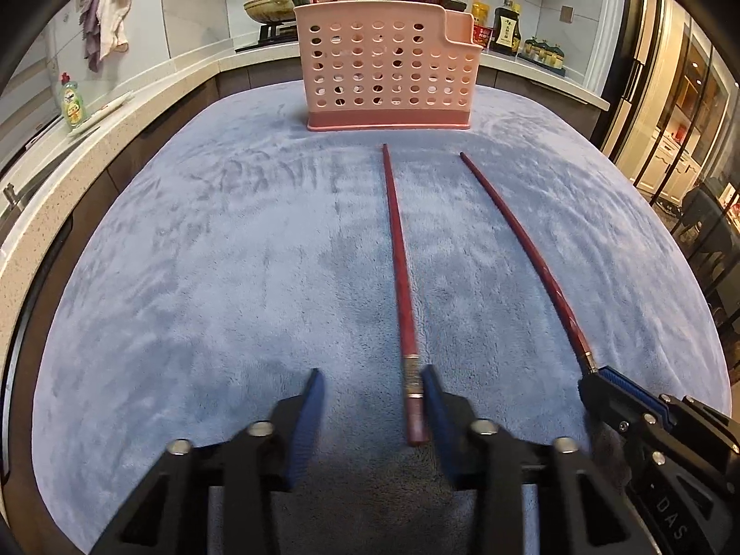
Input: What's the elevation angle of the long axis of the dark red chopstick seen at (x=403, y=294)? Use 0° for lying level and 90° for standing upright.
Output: 0 deg
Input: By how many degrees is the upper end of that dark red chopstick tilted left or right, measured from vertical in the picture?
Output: 6 deg left
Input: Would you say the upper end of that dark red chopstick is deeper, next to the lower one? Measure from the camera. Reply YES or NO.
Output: YES
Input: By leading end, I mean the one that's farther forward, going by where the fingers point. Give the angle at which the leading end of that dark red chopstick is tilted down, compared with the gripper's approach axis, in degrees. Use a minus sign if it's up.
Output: -42
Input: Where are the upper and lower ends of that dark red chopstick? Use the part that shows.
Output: (x=384, y=144) and (x=415, y=445)
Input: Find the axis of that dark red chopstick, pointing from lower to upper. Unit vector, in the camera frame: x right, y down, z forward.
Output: x=-0.02, y=-0.79, z=0.61
